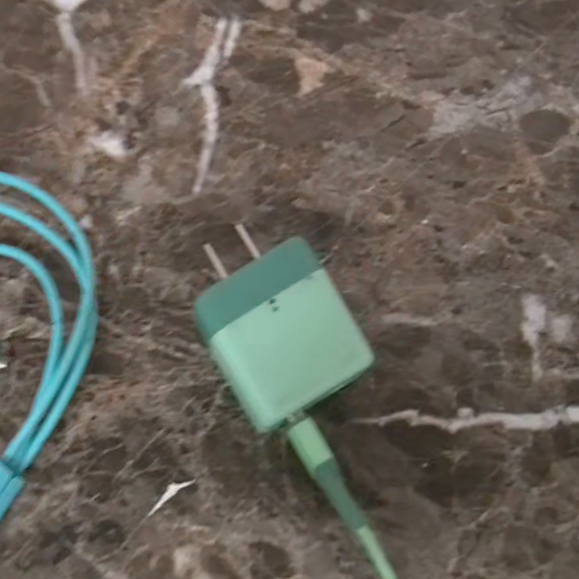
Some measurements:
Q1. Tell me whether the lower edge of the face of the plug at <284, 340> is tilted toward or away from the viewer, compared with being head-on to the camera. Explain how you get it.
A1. Normal (right, down, forward): [0.09, -0.27, -0.96]
Result: toward the viewer

